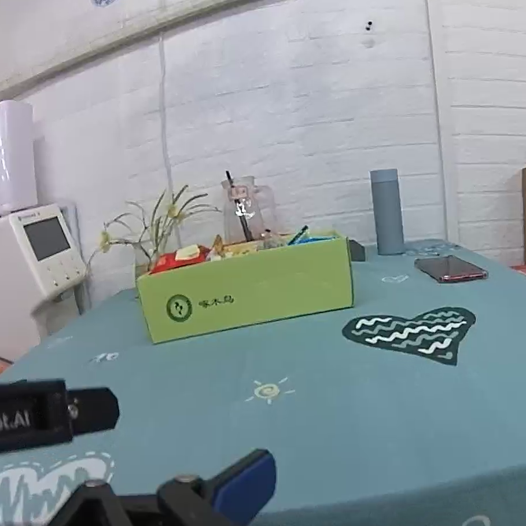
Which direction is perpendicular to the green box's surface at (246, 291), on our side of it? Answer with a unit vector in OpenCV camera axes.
x=-0.07, y=0.16, z=-0.98
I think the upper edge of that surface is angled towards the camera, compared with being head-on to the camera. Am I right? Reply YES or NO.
YES
